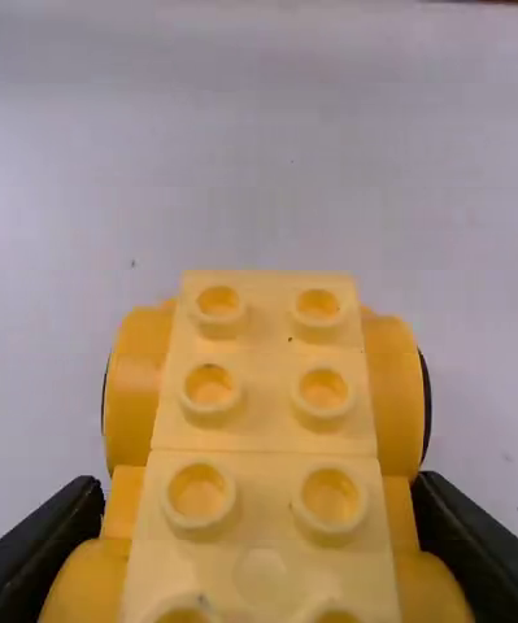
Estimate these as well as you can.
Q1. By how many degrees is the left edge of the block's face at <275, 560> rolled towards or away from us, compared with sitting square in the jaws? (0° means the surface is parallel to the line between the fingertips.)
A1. Towards by 4 degrees.

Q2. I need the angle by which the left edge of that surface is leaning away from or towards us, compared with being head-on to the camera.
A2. Towards by 4 degrees.

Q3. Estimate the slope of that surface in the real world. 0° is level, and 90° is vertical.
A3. 6 degrees.

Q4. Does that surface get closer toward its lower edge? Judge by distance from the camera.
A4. Yes.

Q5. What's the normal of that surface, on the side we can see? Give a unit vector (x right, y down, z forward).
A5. (0.05, -0.73, -0.69)

